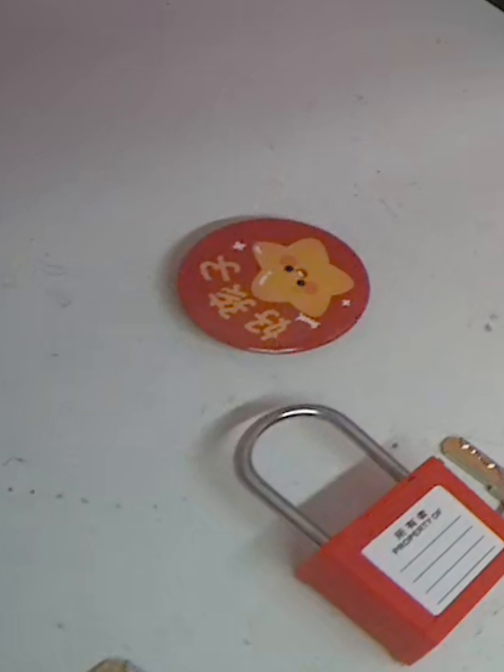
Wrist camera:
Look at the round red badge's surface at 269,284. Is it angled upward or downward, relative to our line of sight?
upward
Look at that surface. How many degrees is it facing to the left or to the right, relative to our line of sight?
20 degrees to the right
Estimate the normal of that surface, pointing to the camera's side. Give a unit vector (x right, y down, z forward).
[0.29, -0.42, -0.86]
